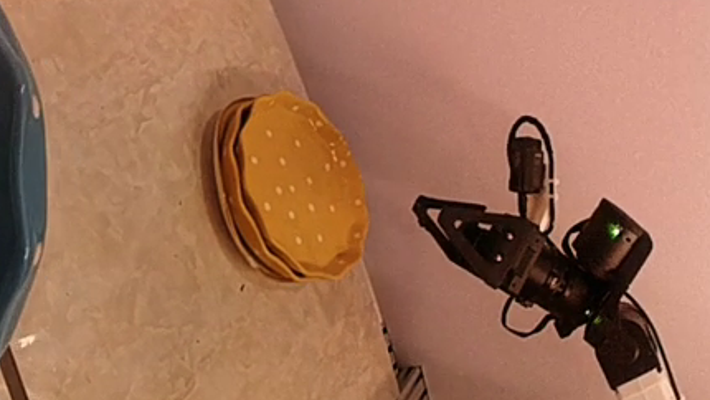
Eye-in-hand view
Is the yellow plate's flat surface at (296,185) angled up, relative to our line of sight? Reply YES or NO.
YES
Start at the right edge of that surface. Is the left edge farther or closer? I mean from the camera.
closer
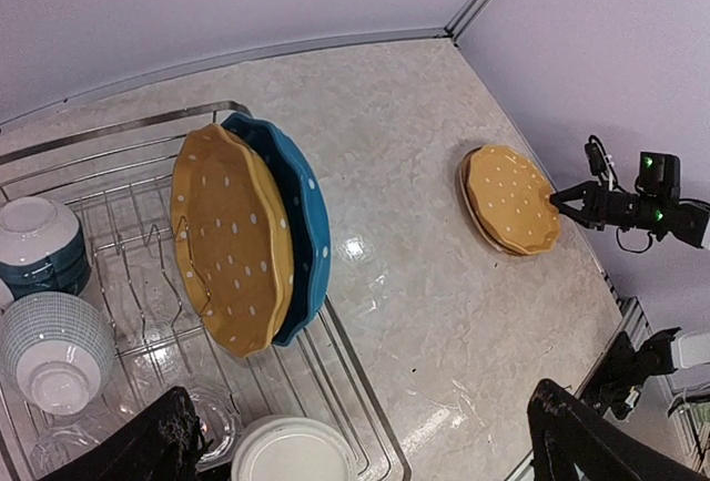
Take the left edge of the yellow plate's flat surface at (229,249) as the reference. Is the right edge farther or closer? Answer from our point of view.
closer
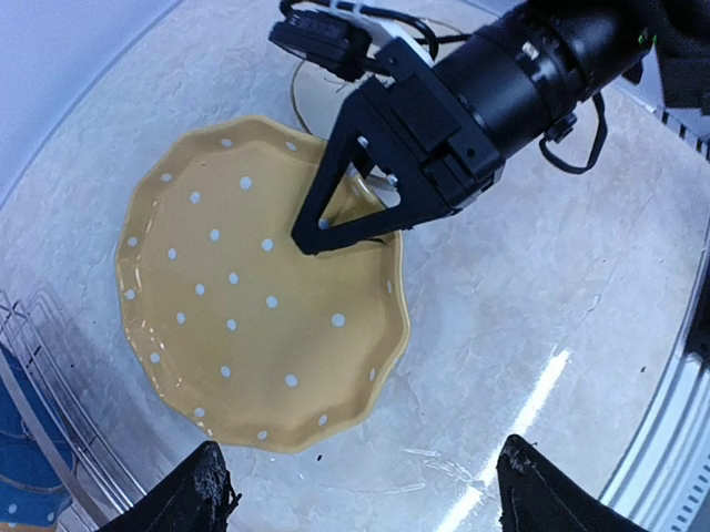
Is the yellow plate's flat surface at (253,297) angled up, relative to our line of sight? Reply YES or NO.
NO
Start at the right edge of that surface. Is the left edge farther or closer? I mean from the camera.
farther
